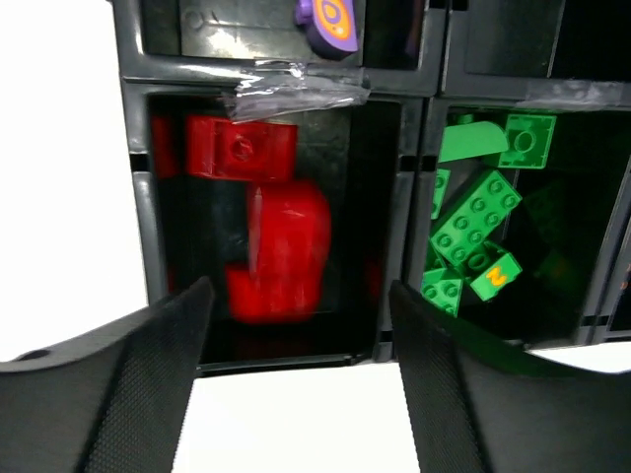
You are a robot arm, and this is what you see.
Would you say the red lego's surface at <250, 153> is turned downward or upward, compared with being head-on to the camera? Downward
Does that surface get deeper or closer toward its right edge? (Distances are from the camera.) Deeper
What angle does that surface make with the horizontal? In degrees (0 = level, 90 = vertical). 10°
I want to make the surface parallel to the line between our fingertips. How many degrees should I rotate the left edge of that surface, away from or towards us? Turn it 18° away from us
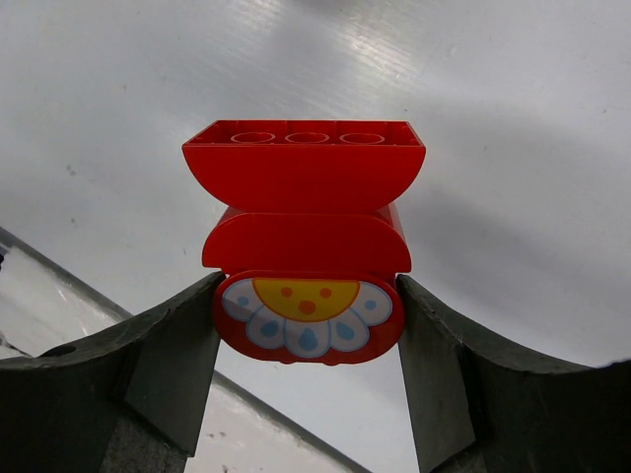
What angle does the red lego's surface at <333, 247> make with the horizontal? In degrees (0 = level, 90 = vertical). 19°
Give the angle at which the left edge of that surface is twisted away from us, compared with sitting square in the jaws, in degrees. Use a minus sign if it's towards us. 1
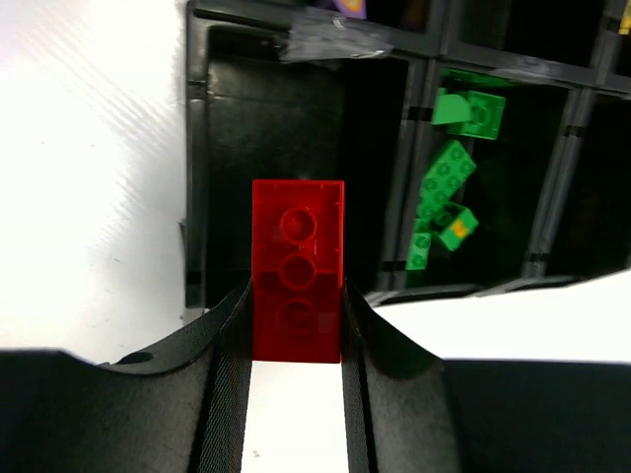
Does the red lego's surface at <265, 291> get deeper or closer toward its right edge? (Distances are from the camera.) Closer
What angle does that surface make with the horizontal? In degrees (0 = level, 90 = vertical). 31°
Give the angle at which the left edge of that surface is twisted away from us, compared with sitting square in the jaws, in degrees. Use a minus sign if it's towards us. 4
